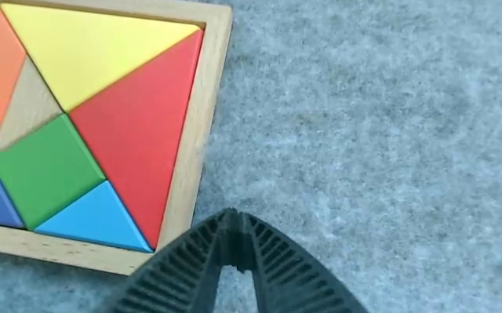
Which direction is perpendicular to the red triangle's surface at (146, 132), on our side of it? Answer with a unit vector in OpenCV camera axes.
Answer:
(-0.03, -0.23, -0.97)
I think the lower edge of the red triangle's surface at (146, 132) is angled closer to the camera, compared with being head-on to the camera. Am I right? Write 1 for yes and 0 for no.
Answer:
1
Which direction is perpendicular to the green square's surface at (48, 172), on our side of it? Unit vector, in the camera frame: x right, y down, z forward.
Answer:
(-0.05, -0.23, -0.97)
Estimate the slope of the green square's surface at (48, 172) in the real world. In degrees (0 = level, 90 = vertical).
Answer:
1°
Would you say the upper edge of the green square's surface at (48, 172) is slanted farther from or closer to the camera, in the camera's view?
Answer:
farther
